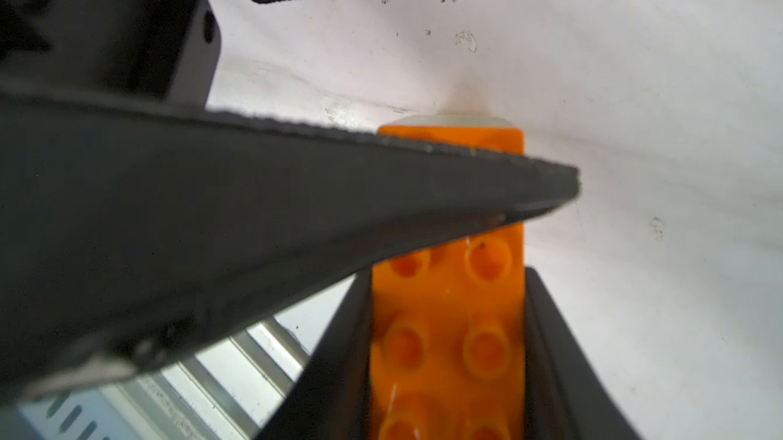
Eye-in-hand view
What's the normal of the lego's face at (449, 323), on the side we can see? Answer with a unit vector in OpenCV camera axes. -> [-0.13, 0.11, -0.98]
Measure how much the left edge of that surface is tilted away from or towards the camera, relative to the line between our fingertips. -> 0°
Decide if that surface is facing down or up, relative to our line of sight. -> down
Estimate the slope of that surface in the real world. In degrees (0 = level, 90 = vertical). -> 9°
